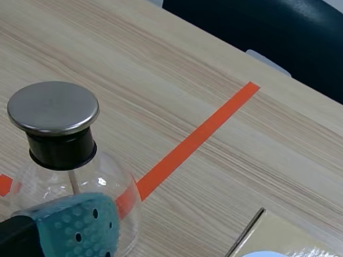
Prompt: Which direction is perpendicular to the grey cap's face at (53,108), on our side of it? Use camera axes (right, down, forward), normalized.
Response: [0.02, -0.72, -0.69]

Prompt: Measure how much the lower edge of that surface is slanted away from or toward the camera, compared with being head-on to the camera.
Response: 49° toward

